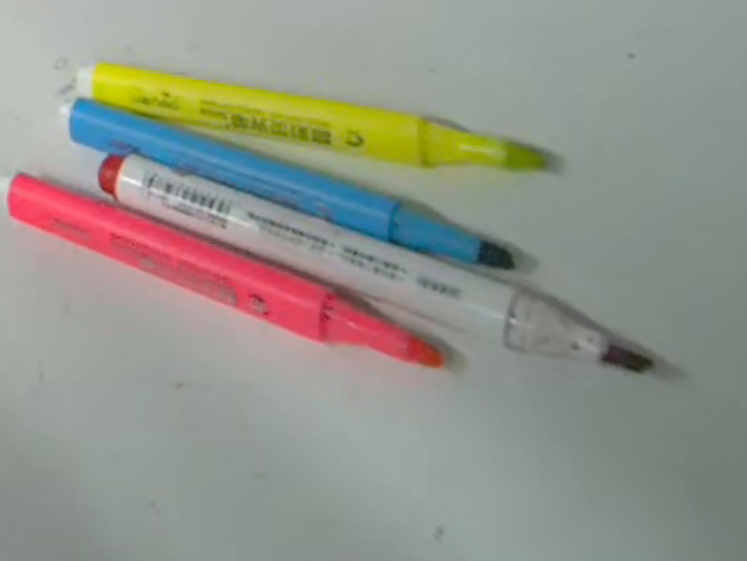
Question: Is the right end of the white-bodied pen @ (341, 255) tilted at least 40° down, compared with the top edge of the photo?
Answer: no

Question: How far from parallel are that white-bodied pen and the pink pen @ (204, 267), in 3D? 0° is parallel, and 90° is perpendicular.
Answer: 3°

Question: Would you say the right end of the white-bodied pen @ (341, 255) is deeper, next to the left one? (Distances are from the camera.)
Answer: no

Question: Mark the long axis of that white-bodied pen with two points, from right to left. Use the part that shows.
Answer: (652, 367) and (100, 169)

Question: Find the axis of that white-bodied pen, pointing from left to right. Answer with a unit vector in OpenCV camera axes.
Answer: x=0.95, y=0.29, z=-0.15

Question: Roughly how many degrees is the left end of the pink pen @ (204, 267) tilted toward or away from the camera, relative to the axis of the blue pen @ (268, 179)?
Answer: 0°

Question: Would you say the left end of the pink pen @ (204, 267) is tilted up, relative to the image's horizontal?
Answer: yes

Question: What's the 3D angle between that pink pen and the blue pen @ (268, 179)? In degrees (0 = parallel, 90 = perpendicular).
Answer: 1°

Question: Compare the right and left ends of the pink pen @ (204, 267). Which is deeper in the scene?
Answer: the left end

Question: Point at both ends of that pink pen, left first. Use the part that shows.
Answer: (7, 188) and (445, 362)

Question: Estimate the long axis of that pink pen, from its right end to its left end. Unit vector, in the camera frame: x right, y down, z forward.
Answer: x=-0.94, y=-0.29, z=0.20

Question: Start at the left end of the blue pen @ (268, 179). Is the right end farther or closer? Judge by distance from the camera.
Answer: closer

